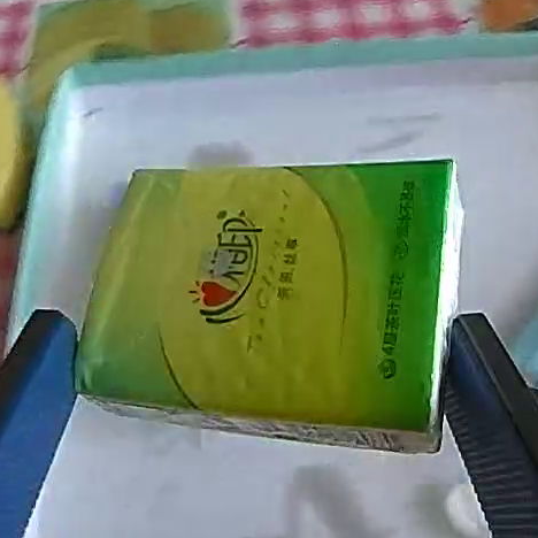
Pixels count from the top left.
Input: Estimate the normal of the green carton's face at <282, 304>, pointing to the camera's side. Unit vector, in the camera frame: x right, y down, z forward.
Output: (-0.32, -0.36, -0.88)
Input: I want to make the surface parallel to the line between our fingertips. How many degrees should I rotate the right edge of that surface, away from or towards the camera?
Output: Turn it 20° away from the camera.
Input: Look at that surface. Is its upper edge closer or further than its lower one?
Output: Further.
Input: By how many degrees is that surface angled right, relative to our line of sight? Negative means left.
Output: -19
